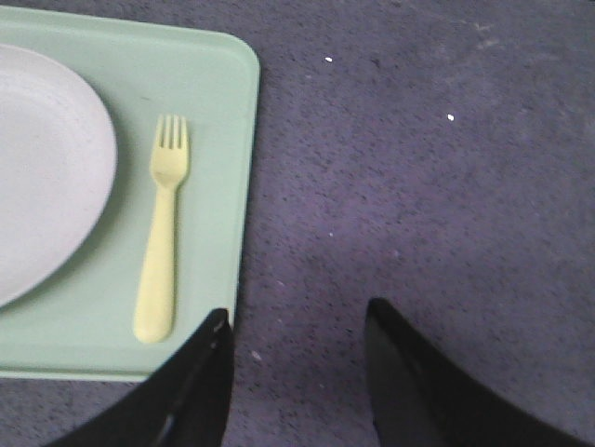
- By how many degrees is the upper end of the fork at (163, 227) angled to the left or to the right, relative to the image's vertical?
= 5 degrees right
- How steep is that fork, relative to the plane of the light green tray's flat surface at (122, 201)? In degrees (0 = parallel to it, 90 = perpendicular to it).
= 1 degree
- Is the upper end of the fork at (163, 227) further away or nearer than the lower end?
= further away
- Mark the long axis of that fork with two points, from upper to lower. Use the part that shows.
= (172, 115) and (152, 342)
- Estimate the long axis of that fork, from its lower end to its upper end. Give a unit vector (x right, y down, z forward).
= [-0.04, -0.92, 0.40]
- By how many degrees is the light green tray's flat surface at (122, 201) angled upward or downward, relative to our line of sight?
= 25 degrees up
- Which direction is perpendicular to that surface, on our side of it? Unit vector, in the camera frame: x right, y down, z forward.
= [0.12, -0.38, -0.92]
